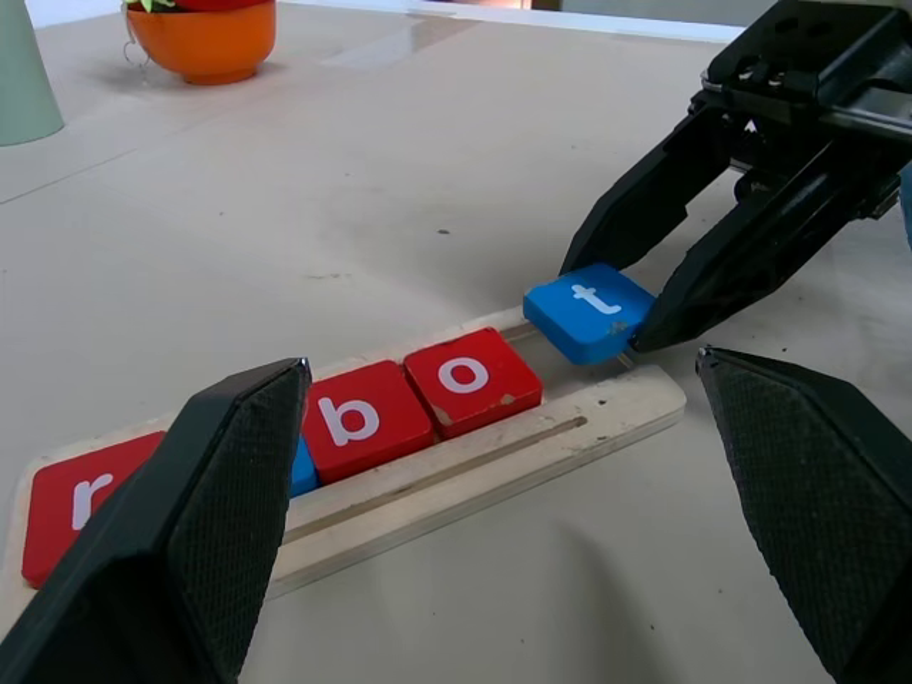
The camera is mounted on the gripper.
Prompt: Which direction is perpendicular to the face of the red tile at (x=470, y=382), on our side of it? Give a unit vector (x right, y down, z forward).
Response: x=0.00, y=-0.75, z=-0.66

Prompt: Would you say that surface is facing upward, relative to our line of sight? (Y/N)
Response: Y

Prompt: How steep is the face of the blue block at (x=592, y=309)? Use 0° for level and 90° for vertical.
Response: 5 deg

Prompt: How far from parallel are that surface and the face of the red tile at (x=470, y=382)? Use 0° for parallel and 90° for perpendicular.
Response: 5 deg

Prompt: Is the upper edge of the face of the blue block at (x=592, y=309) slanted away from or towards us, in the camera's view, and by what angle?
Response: away by 52 deg

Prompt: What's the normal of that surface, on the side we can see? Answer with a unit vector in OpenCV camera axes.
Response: x=-0.08, y=-0.75, z=-0.65

